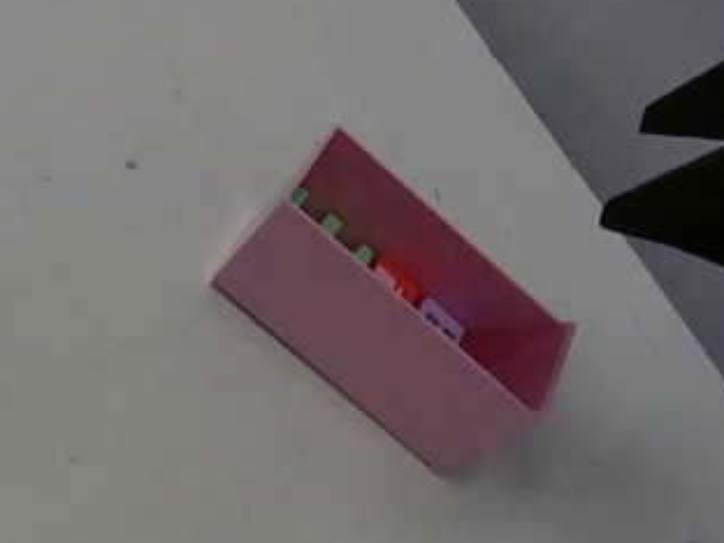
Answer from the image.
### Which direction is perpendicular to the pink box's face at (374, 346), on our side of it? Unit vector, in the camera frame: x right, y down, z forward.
[-0.31, 0.55, -0.77]

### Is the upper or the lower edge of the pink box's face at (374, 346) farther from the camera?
the lower edge

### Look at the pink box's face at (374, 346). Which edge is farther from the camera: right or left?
the left edge

